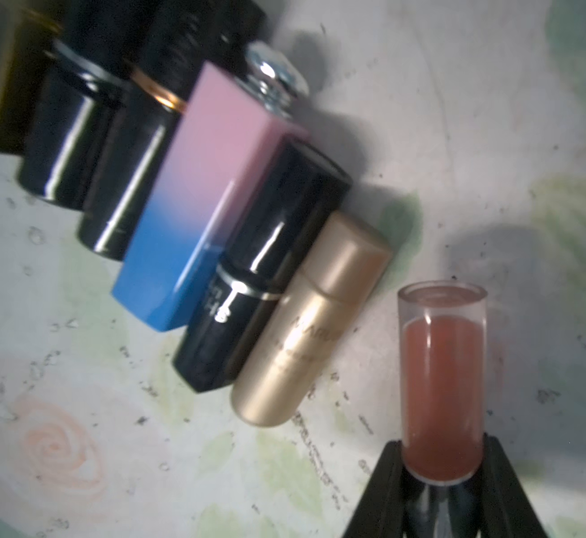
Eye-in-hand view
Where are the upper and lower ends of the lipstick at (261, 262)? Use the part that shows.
(324, 155) and (187, 388)
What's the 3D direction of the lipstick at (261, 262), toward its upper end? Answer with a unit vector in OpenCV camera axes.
[0.47, -0.78, -0.40]
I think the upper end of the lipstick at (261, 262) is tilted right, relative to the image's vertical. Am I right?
yes
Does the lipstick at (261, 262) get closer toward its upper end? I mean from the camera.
yes
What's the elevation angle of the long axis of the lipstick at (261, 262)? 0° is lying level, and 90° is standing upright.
3°
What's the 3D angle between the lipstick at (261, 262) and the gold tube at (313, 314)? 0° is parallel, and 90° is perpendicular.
2°
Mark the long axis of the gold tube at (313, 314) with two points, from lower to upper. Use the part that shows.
(248, 423) and (368, 225)
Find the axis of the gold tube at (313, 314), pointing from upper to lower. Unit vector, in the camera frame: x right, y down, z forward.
[-0.45, 0.80, 0.39]
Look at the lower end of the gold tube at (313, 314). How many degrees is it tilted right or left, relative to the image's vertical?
31° left
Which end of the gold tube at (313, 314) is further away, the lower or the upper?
lower
